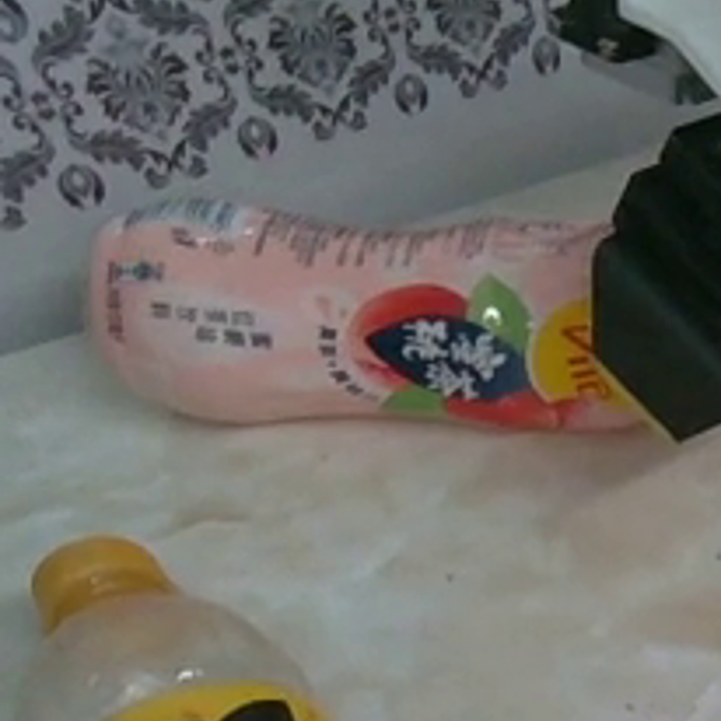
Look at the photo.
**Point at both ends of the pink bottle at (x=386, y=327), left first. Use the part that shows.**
(x=87, y=313) and (x=642, y=339)

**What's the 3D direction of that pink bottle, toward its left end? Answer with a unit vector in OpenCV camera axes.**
[-0.90, 0.01, 0.43]

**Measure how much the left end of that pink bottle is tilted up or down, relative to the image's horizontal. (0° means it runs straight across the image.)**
3 deg up

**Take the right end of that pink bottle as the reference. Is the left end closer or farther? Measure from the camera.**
farther

